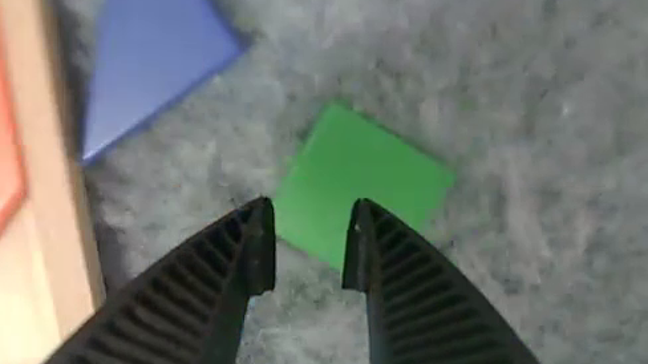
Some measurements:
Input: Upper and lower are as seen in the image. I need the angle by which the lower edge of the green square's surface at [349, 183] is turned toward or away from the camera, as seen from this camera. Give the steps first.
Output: Normal (right, down, forward): x=0.07, y=0.23, z=-0.97
Result: away by 13°
